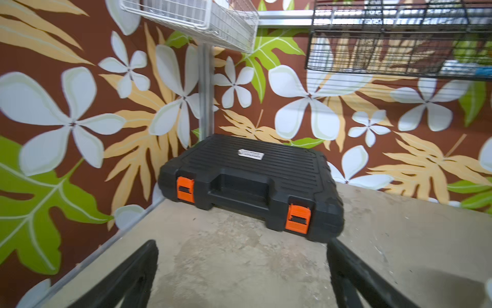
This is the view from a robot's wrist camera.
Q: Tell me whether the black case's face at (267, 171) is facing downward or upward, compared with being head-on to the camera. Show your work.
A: Normal (right, down, forward): x=0.07, y=-0.92, z=-0.39
Result: up
